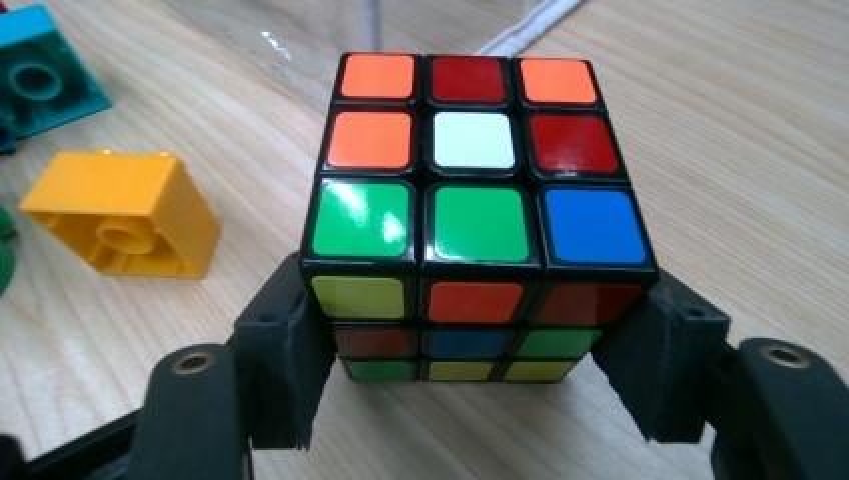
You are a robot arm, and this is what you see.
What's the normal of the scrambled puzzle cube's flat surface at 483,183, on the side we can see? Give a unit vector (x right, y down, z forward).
[0.02, -0.52, -0.85]
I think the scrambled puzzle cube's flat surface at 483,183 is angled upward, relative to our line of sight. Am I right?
yes
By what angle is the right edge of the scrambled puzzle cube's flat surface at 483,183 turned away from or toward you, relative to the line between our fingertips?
1 deg away from me
